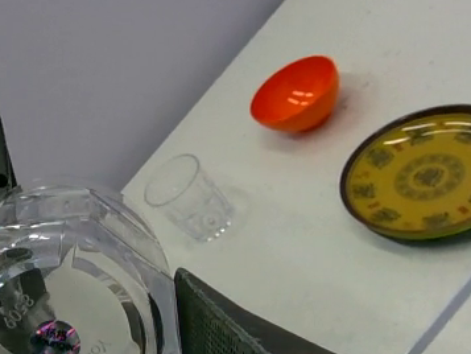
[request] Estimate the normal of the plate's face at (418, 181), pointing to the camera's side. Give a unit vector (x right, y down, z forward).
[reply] x=-0.49, y=-0.62, z=-0.61
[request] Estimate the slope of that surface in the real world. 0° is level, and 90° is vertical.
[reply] 4°
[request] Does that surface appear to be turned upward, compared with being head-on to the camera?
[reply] yes
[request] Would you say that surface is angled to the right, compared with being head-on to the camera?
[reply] no
